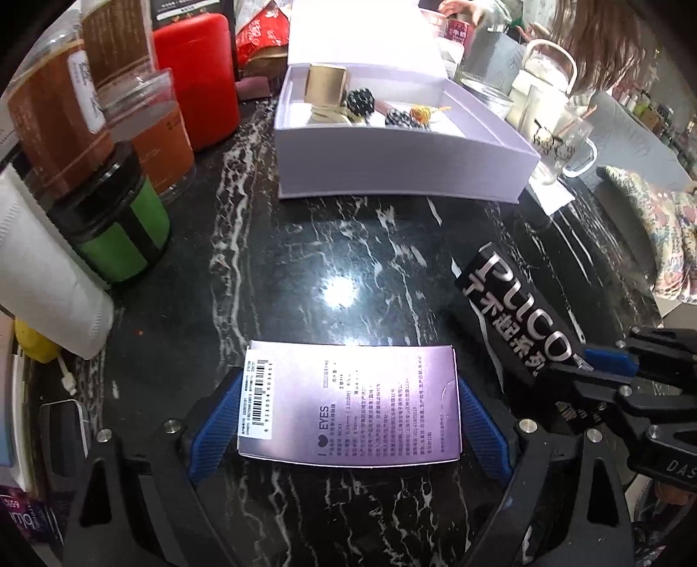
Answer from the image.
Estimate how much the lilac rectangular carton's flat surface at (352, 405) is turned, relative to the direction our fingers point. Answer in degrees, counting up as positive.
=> 43
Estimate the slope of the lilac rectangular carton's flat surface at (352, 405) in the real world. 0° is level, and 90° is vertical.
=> 2°
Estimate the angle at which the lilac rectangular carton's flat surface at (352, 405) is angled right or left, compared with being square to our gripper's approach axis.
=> 1° right
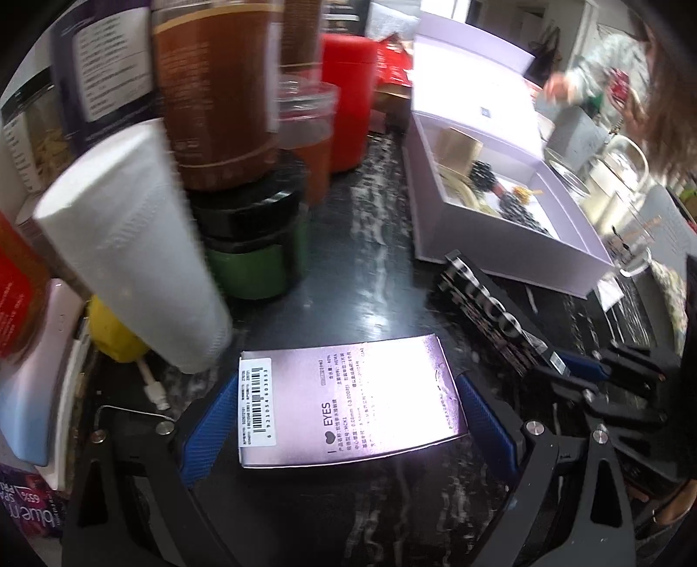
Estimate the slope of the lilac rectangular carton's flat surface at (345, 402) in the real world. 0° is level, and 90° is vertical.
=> 4°
